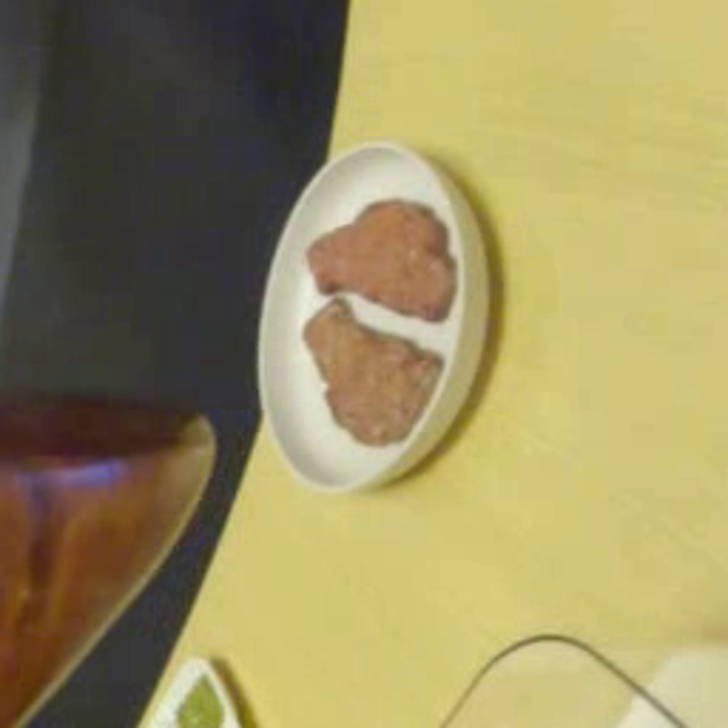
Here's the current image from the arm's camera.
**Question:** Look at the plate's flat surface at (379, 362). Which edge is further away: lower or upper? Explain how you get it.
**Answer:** Normal (right, down, forward): [-0.78, -0.15, -0.61]
Result: upper

